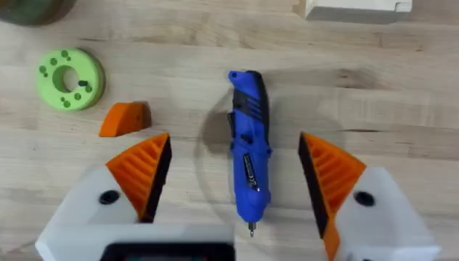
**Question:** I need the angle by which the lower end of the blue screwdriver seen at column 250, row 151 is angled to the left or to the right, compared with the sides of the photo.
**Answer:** right by 1°

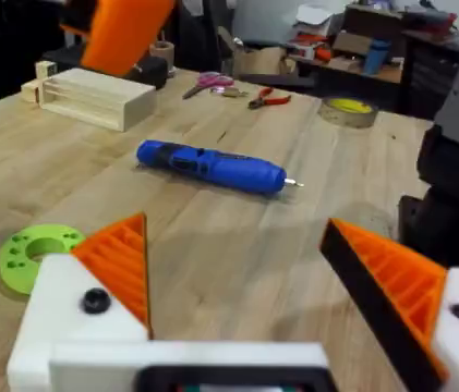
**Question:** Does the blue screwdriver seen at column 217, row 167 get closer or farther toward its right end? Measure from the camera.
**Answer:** closer

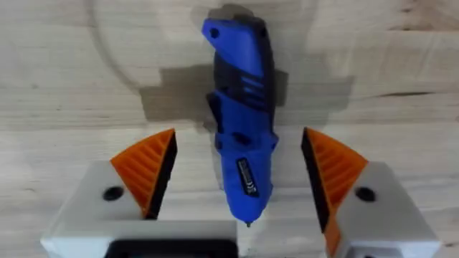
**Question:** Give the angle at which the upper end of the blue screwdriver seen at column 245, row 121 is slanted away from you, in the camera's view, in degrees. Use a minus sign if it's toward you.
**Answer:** -35

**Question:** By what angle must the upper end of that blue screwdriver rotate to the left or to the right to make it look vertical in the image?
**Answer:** turn it right by 3°

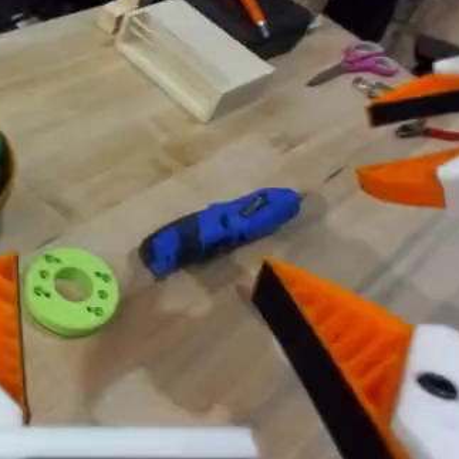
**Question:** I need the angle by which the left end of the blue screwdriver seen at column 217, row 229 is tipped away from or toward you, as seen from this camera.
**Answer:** toward by 40°

